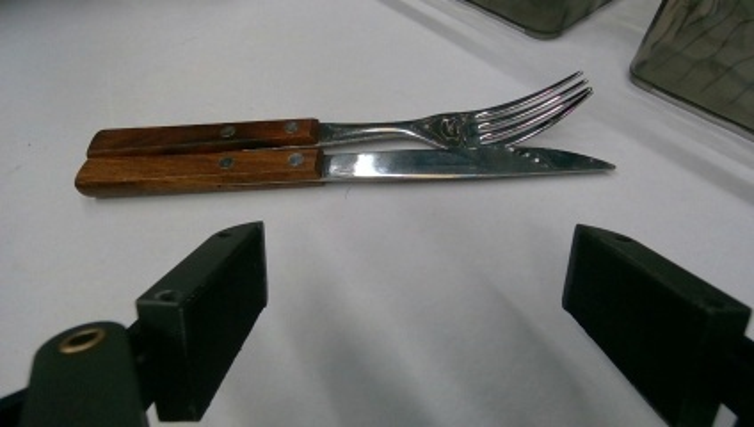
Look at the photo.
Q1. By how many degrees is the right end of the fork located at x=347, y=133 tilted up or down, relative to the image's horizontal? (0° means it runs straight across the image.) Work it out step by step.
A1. Ends: right x=589, y=124; left x=85, y=144
Result: up by 2°

